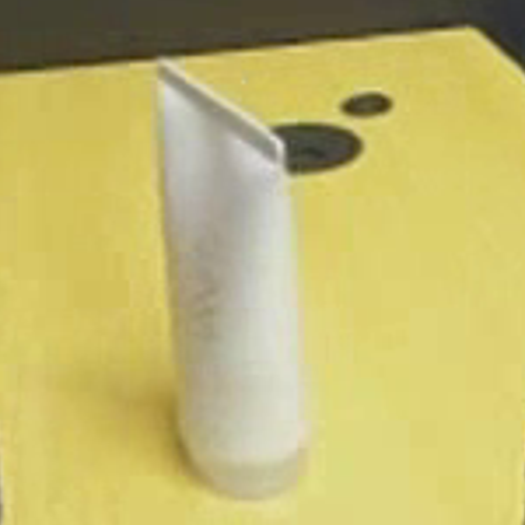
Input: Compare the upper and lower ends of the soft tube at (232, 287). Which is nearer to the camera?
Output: upper
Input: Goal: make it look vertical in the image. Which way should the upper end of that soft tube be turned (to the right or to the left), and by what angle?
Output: turn it right by 6°
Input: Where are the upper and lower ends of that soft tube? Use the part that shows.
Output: (210, 68) and (255, 502)
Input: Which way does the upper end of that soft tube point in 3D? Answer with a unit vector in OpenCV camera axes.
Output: (-0.06, -0.82, -0.56)
